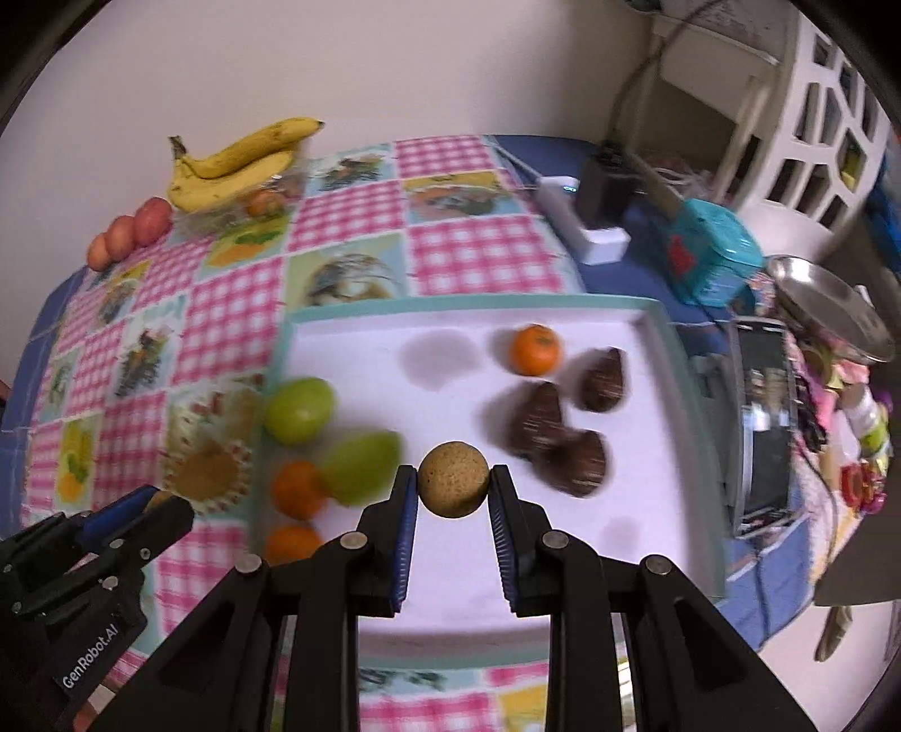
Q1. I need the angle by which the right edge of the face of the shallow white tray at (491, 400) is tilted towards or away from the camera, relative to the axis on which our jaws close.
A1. towards by 2°

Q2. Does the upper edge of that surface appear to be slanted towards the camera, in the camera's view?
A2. no

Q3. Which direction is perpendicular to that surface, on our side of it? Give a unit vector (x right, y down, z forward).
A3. (-0.02, -0.50, -0.87)

